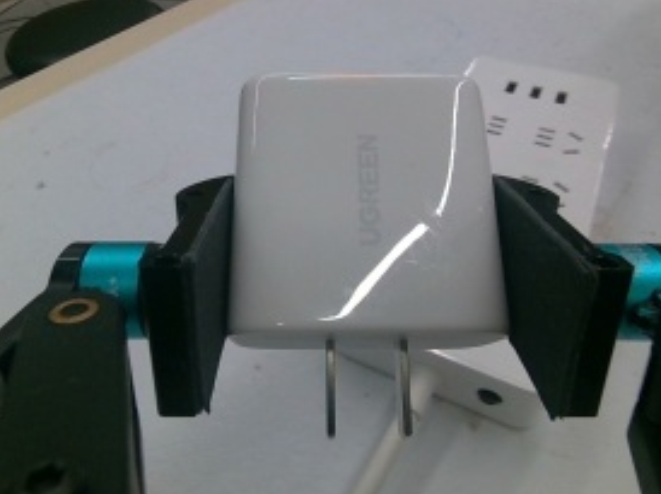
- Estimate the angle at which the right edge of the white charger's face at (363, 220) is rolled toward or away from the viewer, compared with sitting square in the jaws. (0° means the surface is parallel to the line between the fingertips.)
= toward by 1 degree
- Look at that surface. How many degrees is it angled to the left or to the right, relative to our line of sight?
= right by 5 degrees
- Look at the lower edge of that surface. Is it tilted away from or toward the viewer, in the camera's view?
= toward
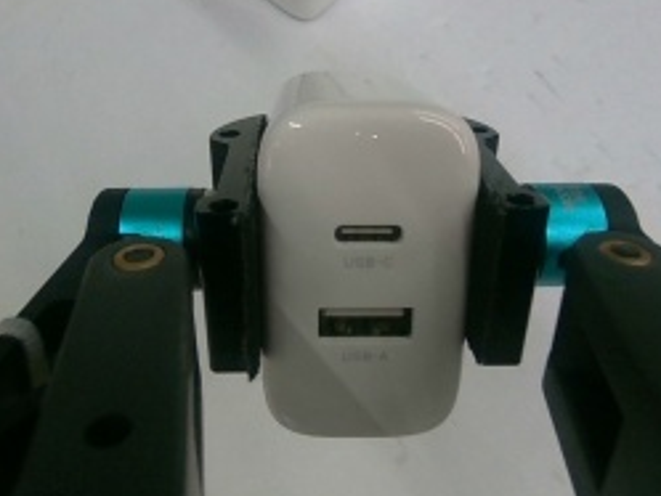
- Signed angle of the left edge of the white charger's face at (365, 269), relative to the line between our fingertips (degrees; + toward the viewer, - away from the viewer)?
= -2
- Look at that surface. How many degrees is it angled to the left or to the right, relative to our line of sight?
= right by 4 degrees
